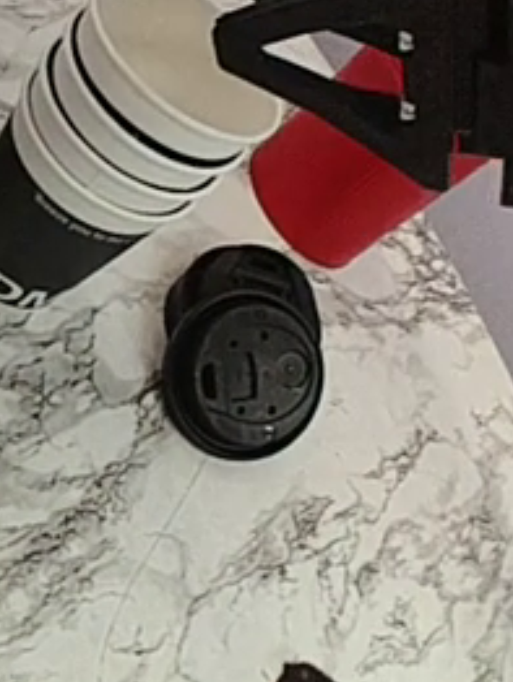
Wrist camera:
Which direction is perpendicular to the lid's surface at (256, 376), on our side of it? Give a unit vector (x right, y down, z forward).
(0.42, -0.09, -0.90)
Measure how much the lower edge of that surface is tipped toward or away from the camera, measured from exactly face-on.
3 degrees toward the camera
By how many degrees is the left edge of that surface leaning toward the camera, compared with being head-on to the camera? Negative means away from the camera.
25
